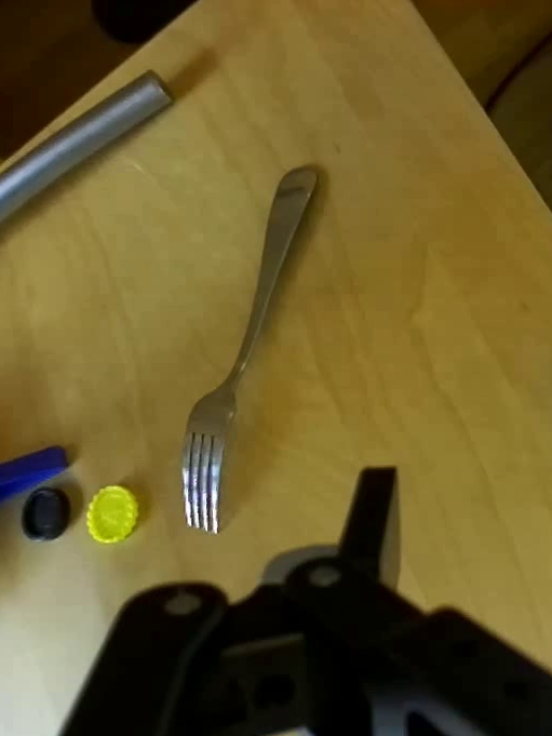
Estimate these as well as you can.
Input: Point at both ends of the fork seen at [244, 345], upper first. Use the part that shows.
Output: [306, 167] and [180, 526]
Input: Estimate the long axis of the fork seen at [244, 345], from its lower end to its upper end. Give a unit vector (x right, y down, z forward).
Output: [0.31, -0.93, 0.20]
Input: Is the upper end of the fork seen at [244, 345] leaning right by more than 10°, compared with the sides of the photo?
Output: Yes
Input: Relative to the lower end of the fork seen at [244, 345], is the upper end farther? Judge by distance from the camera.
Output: Yes
